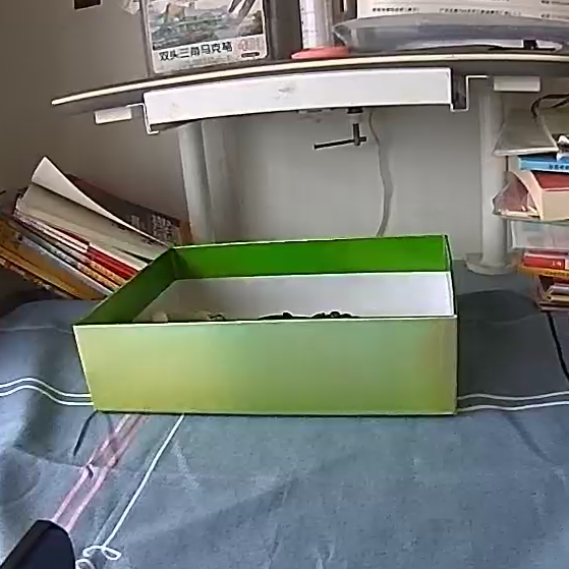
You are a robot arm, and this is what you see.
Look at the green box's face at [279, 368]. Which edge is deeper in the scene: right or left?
left
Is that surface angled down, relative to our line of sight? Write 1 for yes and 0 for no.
1
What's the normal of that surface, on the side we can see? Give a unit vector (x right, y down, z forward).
x=-0.20, y=0.33, z=-0.92
